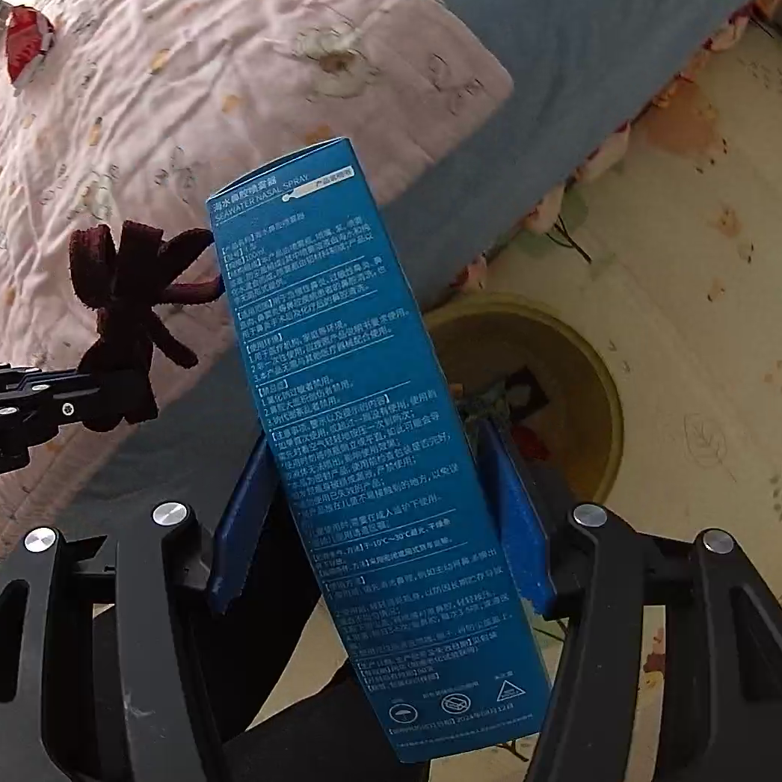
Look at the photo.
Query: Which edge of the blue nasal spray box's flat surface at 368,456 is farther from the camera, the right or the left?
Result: Left.
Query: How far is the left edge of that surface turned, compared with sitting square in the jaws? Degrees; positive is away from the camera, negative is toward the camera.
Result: 10
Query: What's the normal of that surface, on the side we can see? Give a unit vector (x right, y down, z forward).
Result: [-0.13, -0.04, -0.99]
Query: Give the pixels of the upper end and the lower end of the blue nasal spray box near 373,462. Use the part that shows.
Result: 276,157 and 483,753
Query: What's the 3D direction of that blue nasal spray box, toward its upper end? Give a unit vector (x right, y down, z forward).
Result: [-0.33, -0.94, 0.09]
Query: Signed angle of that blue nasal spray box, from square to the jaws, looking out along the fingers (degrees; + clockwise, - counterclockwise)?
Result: -22
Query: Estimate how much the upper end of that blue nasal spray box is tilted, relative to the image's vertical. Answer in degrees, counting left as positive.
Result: 19
